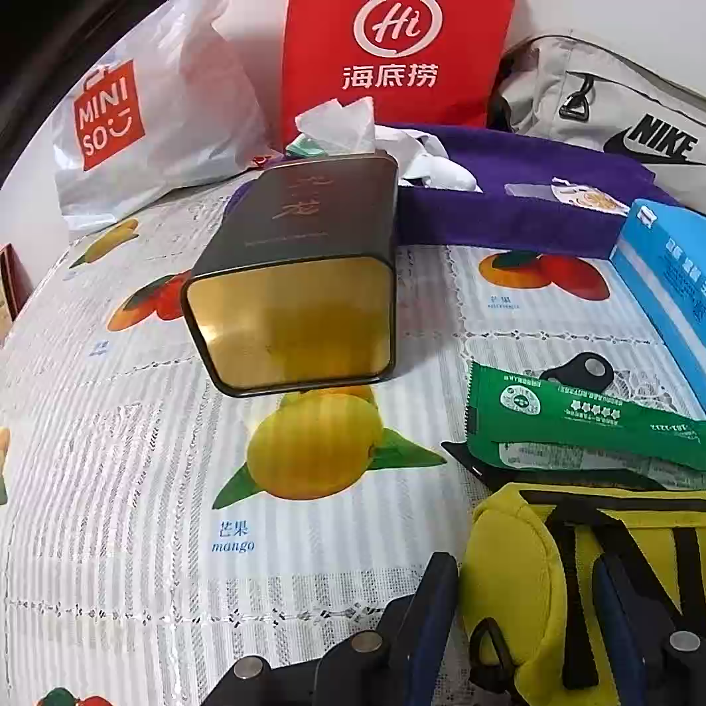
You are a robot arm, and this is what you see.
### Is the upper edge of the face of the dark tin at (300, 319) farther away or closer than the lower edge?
closer

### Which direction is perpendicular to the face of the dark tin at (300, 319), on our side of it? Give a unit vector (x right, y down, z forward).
x=-0.01, y=0.70, z=-0.71

